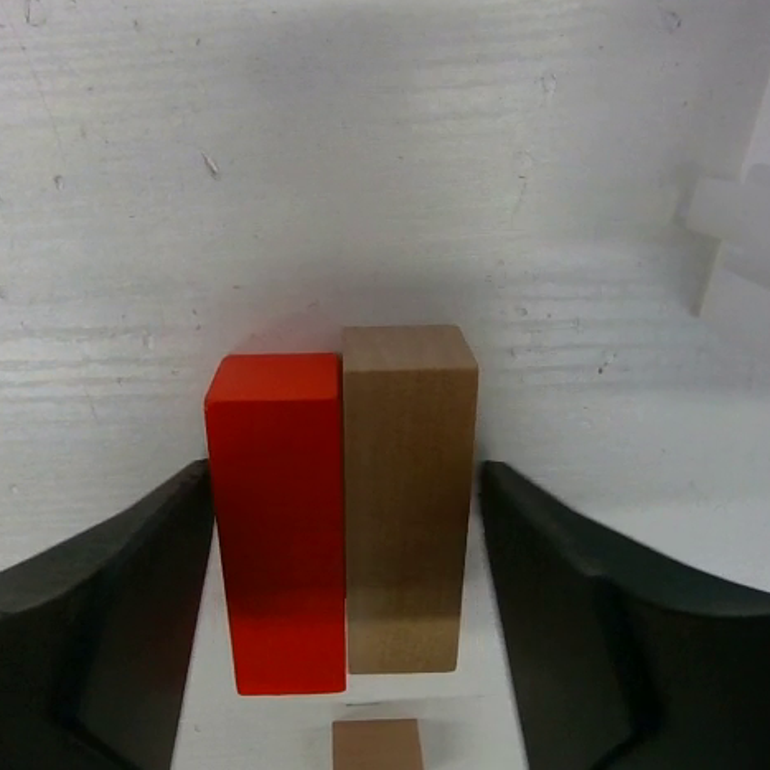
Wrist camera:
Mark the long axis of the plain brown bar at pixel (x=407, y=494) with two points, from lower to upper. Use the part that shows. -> (x=401, y=676) and (x=413, y=326)
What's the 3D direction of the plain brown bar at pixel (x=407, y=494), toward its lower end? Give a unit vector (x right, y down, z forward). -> [-0.01, 0.92, 0.38]
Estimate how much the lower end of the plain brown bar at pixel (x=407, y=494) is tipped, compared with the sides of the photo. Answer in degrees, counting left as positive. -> 2
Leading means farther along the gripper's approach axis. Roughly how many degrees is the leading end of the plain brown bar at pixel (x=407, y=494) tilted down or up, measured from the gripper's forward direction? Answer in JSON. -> {"direction": "up", "degrees": 62}
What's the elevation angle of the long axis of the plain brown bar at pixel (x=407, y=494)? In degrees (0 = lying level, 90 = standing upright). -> 1 degree
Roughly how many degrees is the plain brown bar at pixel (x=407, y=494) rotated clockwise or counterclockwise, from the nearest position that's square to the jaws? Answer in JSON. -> {"direction": "none", "degrees": 0}
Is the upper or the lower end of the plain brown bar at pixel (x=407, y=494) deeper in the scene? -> lower
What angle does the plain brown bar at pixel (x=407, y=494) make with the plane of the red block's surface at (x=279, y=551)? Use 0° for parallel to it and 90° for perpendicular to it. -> 0 degrees
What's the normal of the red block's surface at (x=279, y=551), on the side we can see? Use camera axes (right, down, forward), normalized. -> [0.07, 0.38, -0.92]
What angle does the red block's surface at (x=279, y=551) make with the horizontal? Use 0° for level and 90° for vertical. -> 1 degree
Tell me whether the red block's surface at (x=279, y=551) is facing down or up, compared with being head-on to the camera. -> down
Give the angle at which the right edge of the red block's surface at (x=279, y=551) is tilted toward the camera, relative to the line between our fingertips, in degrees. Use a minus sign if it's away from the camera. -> -2
